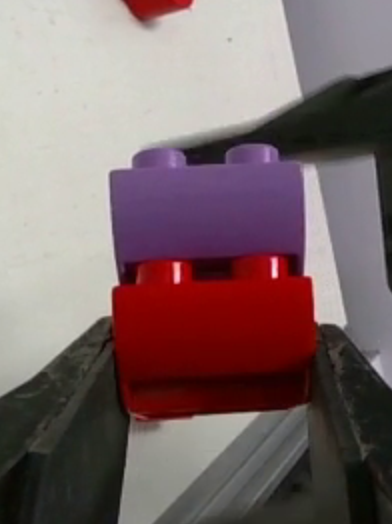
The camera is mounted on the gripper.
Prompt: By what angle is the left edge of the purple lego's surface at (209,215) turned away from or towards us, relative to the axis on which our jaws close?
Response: Towards us by 3°

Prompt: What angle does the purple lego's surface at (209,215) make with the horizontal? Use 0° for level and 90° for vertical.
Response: 63°

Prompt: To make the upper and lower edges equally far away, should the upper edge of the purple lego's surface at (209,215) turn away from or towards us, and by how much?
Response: 0°

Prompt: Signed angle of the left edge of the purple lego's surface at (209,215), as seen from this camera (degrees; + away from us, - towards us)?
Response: 1

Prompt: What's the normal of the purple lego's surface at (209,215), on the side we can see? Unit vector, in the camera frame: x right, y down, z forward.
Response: x=-0.03, y=0.05, z=-1.00

